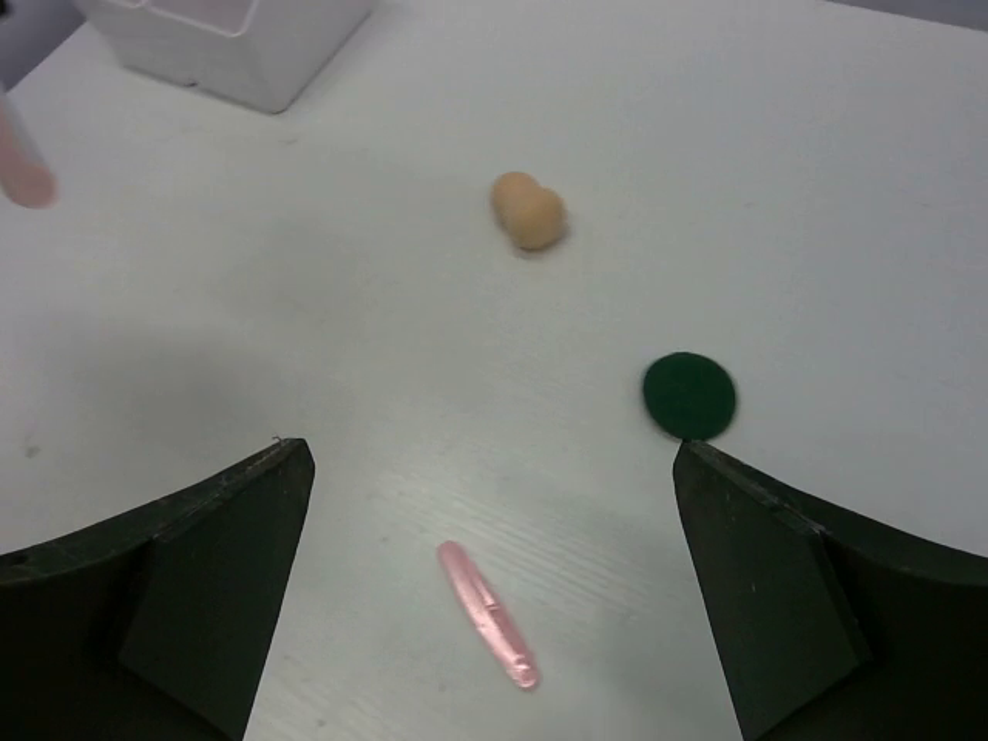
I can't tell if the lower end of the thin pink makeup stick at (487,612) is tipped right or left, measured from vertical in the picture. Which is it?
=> right
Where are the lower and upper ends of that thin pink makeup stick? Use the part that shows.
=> (535,687) and (443,543)
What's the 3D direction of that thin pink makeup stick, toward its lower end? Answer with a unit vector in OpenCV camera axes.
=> (0.56, 0.71, -0.42)
